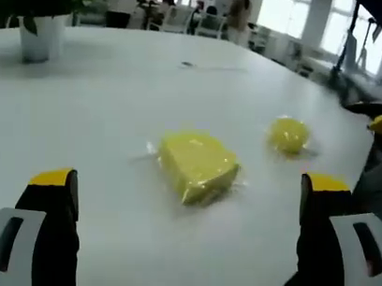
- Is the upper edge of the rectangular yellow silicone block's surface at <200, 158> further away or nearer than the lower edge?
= Further away
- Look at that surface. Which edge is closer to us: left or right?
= The left edge
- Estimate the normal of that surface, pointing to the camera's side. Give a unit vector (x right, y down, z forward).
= x=0.20, y=-0.73, z=-0.65
